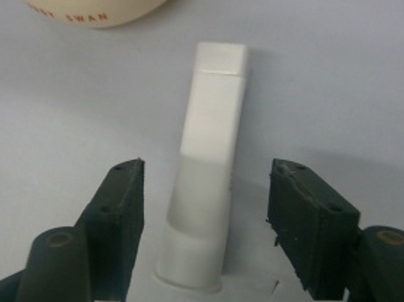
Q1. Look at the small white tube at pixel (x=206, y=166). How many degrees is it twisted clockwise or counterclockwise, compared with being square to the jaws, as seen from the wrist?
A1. Clockwise by 7 degrees.

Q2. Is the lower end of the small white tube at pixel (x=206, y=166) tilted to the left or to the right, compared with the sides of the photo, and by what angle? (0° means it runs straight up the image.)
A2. To the left by 7 degrees.

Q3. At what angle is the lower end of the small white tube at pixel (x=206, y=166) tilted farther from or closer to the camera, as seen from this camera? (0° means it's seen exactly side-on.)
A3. Closer to the camera by 1 degree.

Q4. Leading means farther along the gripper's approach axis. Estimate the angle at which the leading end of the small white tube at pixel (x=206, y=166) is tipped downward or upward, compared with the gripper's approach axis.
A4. Upward by 72 degrees.

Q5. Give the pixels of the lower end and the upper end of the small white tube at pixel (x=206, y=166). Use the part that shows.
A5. (x=190, y=289) and (x=222, y=42)

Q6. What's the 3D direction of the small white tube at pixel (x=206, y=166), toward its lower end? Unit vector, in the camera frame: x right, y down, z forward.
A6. (-0.13, 0.99, -0.06)

